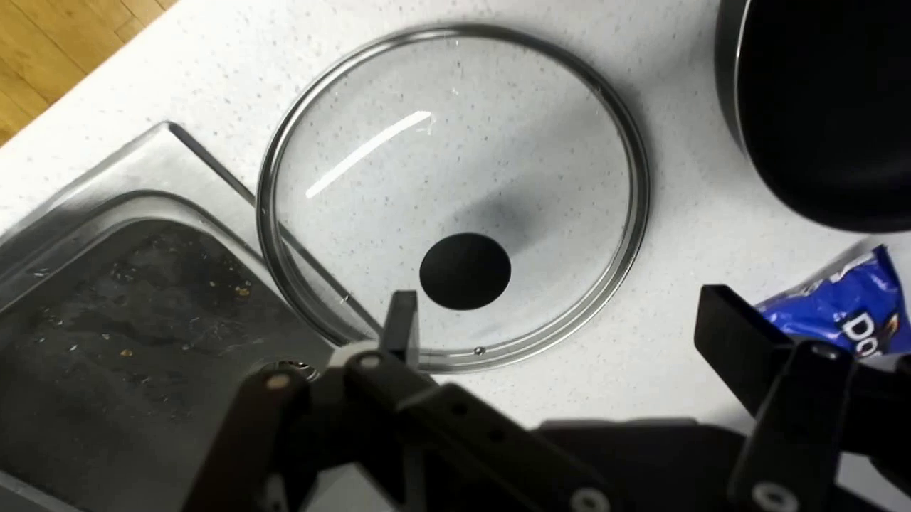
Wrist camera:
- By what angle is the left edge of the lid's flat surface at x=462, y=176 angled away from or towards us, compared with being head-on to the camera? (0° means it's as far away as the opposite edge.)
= Towards by 5 degrees.
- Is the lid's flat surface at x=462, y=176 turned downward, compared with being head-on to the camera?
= Yep.
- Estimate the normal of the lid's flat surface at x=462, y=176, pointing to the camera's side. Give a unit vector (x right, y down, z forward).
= [0.07, 0.55, -0.83]
